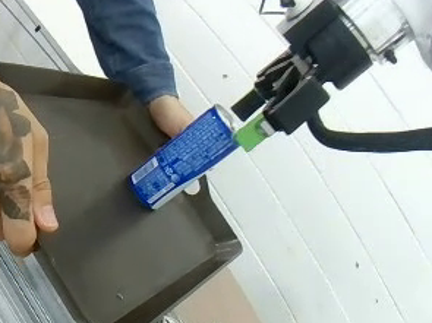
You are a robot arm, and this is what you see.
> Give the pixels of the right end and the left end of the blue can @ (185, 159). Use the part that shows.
(234, 122) and (136, 196)
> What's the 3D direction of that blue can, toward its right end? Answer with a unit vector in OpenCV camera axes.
[0.79, -0.58, -0.21]
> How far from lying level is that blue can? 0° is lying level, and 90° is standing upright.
86°
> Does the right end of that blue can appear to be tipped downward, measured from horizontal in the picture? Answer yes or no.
no
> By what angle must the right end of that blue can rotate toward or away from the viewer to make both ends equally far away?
turn it 15° away from the viewer
